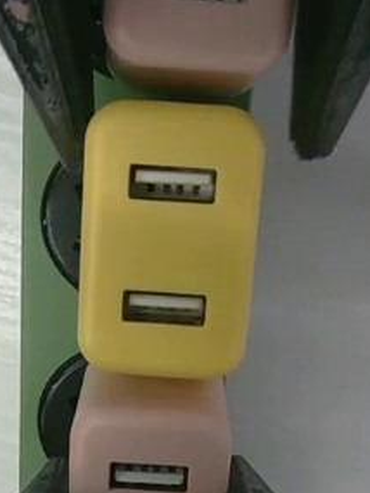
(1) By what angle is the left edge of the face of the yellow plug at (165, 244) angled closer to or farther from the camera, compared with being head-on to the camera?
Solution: 0 degrees
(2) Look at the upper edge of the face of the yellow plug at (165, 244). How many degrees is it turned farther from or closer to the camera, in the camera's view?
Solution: 6 degrees closer to the camera
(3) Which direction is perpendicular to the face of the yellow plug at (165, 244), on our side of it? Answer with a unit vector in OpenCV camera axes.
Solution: x=0.02, y=0.11, z=-0.99
